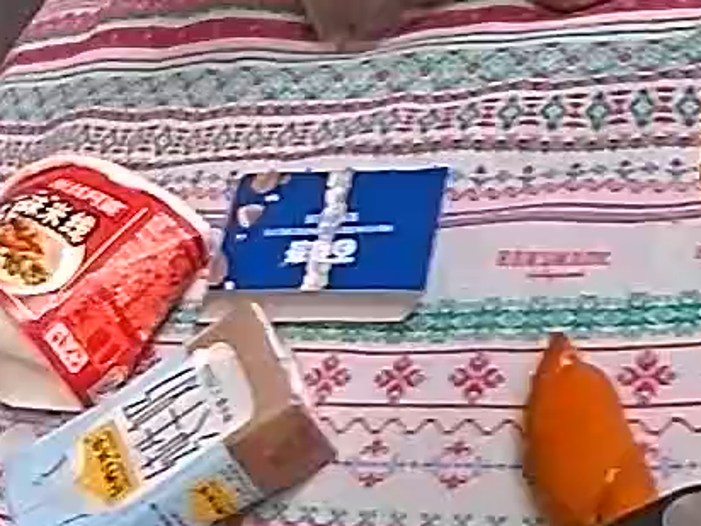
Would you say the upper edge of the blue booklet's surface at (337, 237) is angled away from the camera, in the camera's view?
yes
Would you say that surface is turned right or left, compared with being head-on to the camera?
left
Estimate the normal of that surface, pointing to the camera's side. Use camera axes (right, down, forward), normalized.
[-0.35, -0.60, -0.72]
